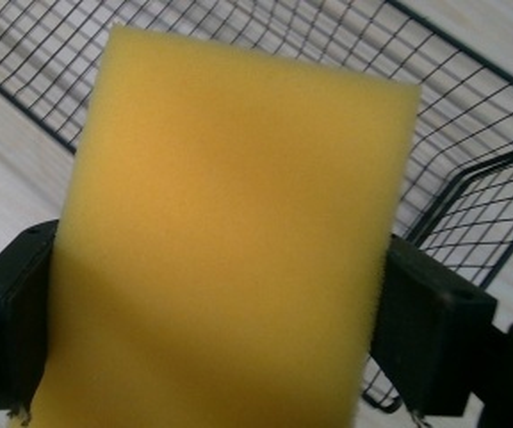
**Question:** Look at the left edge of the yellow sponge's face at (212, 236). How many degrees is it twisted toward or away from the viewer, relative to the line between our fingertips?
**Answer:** 4 degrees away.

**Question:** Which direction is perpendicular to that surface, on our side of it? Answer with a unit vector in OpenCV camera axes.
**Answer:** (0.16, 0.02, -0.99)

